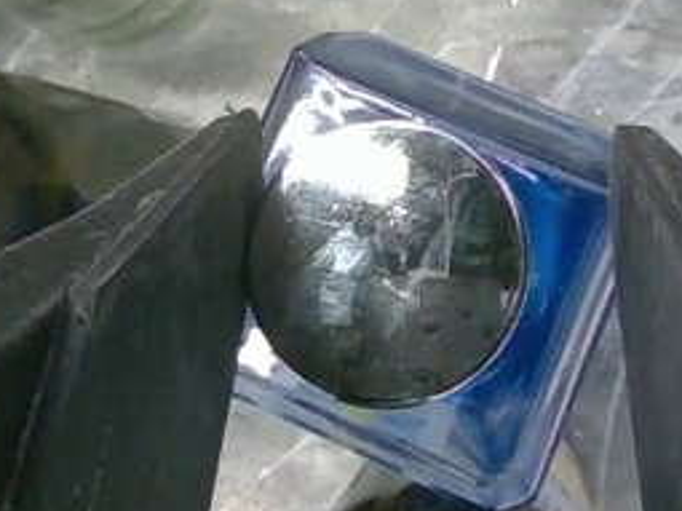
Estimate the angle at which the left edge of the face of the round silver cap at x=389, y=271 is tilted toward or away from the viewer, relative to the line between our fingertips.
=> 1° toward the viewer.
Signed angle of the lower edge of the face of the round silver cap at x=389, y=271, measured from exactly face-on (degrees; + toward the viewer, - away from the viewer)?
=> -3
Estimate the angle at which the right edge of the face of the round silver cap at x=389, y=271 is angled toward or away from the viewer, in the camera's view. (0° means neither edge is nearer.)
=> 4° toward the viewer.
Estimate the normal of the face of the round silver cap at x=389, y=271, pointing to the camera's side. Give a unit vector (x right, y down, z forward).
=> [-0.10, 0.04, -0.99]
